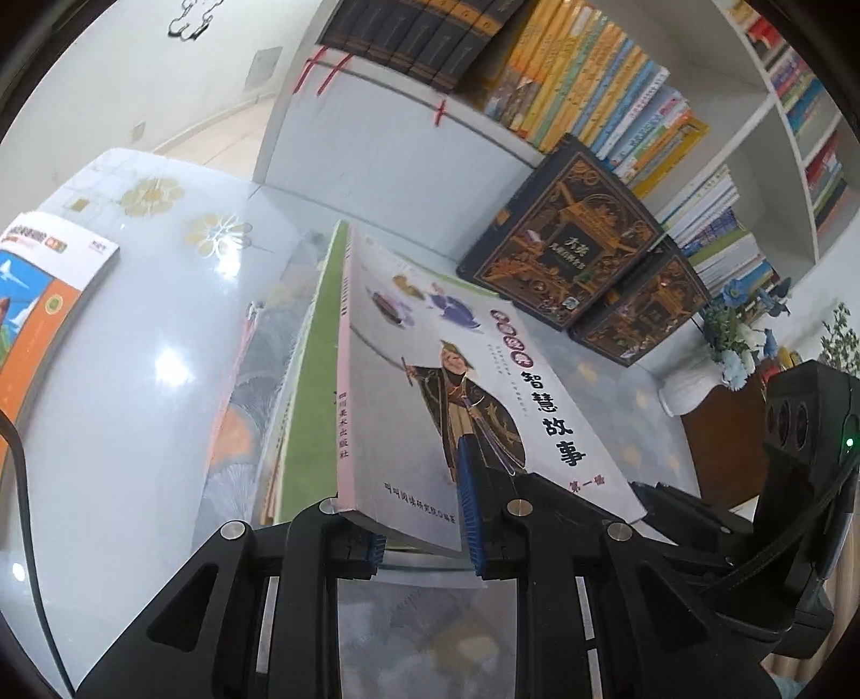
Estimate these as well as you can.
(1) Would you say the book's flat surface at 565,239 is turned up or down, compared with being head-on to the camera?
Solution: Down.
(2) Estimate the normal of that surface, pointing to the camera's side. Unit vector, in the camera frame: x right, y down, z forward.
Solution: [0.02, 0.74, -0.67]
